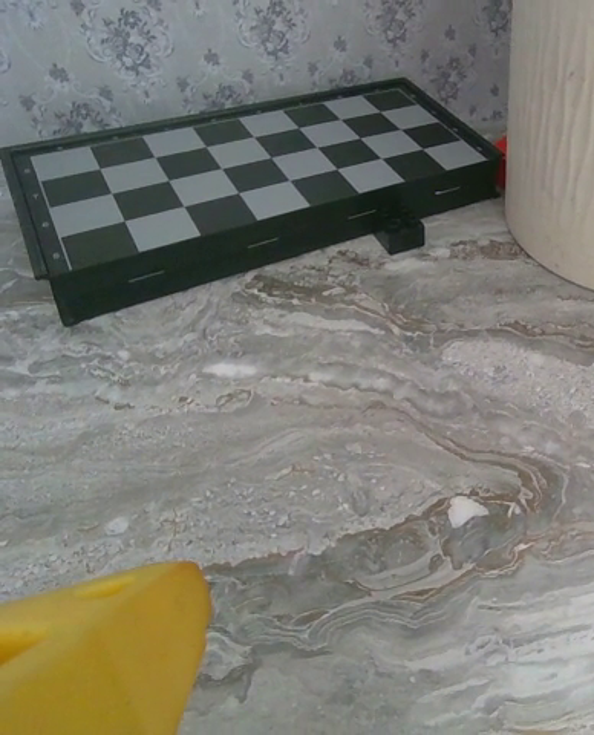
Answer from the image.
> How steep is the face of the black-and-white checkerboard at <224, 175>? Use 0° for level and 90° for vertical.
0 degrees
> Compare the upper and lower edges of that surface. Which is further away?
Upper
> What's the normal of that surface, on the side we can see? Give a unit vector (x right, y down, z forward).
[-0.15, -0.68, -0.72]
